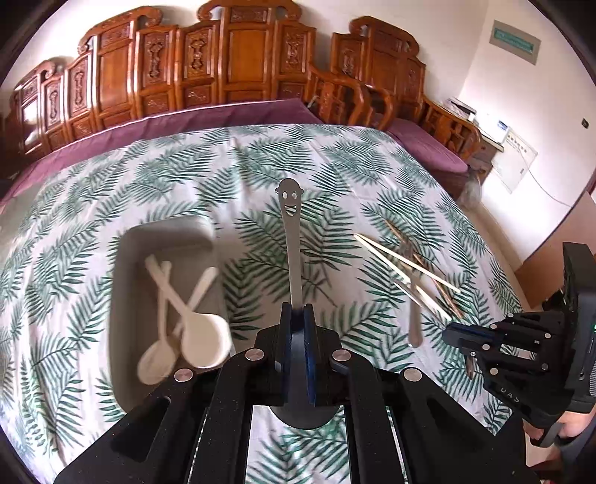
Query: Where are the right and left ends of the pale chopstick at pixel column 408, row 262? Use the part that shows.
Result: column 460, row 292 and column 354, row 233
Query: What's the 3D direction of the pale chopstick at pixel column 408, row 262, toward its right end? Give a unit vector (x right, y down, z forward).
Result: x=0.86, y=0.44, z=-0.25
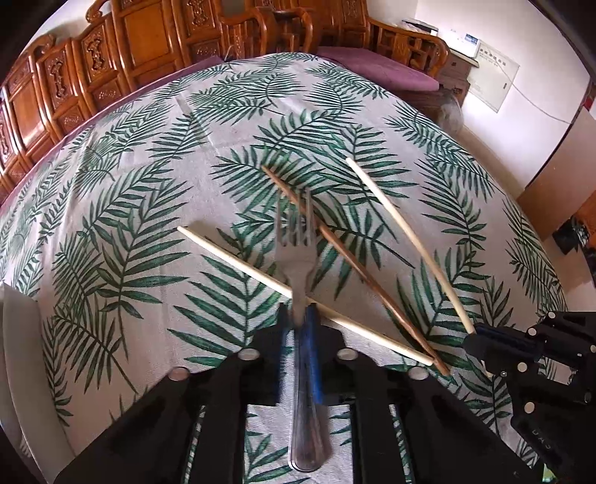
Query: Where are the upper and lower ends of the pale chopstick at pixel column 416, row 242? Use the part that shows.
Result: column 346, row 158 and column 472, row 334
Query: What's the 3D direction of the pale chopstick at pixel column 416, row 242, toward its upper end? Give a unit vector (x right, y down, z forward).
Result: x=-0.44, y=-0.78, z=0.46
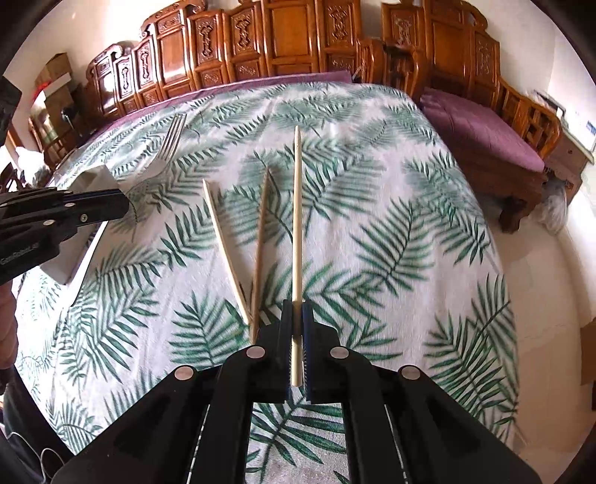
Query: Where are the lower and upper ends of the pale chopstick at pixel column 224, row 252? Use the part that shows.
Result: column 250, row 325 and column 204, row 179
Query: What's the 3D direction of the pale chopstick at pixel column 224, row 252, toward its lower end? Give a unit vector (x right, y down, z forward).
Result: x=0.42, y=0.73, z=-0.54
